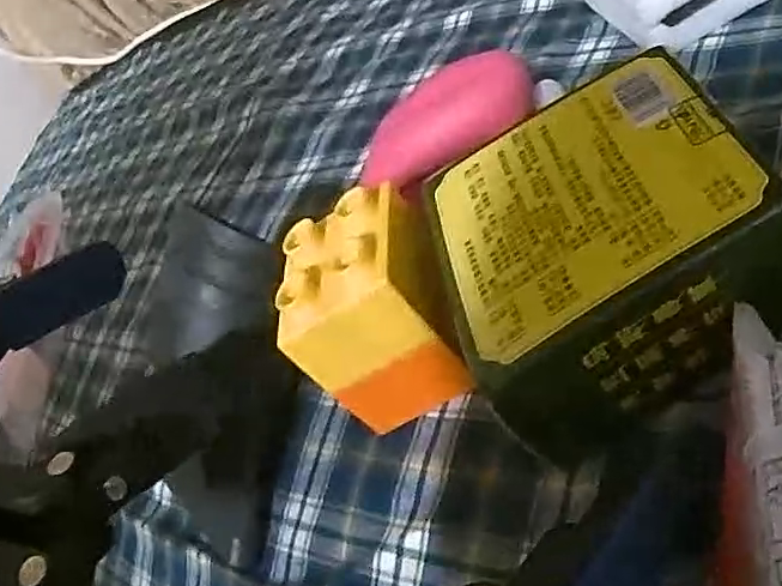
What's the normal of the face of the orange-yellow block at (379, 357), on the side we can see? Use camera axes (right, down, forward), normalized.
(-0.02, 0.71, -0.70)

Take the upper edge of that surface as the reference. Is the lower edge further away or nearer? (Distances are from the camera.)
further away

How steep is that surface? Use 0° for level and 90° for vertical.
89 degrees

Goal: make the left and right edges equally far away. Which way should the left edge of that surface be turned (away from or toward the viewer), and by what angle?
turn it 1 degree toward the viewer

